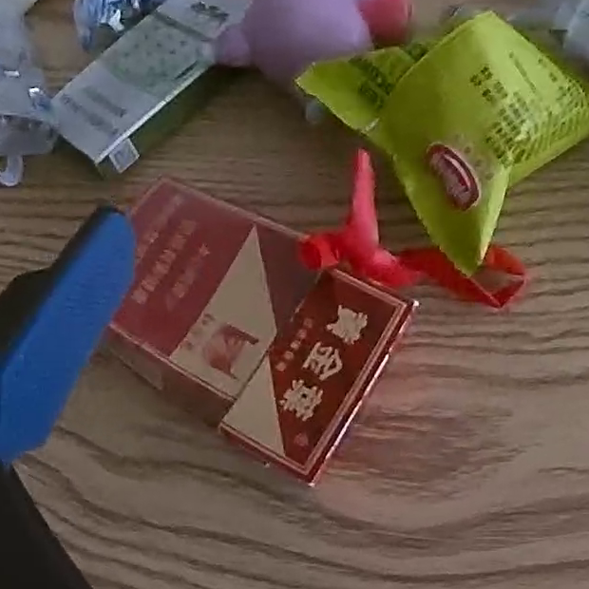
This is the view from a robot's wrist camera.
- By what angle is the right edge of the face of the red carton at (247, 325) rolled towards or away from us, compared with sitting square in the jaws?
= Towards us by 5°.
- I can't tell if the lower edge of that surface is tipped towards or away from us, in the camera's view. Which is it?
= Towards us.
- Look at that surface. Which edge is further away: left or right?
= The left edge.
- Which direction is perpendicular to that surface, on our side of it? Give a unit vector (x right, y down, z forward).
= x=-0.19, y=-0.37, z=-0.91
